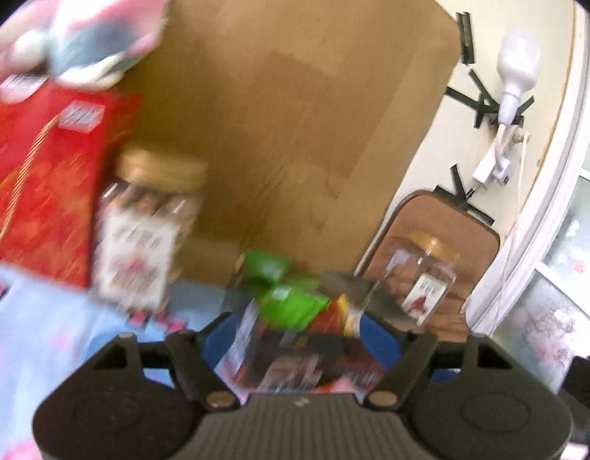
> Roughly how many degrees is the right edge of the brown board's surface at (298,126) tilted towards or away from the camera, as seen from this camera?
away from the camera by 14 deg
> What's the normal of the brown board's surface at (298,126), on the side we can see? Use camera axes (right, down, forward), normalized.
x=0.23, y=0.44, z=-0.87
